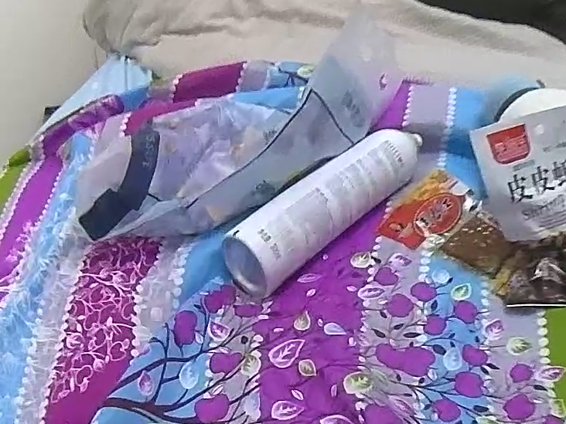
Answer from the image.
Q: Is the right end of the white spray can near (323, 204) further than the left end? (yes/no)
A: yes
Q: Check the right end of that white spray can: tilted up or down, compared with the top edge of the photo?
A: up
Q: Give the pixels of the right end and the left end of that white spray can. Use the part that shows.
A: (419, 136) and (233, 279)
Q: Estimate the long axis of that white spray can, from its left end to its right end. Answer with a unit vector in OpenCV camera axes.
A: (0.69, -0.49, 0.53)
